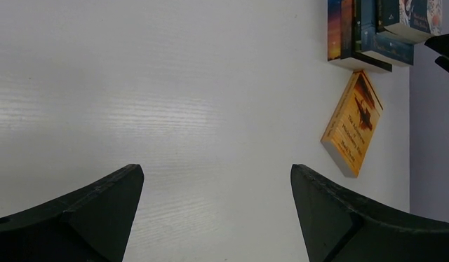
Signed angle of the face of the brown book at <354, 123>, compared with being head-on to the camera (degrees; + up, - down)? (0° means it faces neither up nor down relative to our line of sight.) 5
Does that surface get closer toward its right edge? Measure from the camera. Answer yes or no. No.
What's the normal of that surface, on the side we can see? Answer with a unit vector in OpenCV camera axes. x=0.60, y=-0.03, z=-0.80
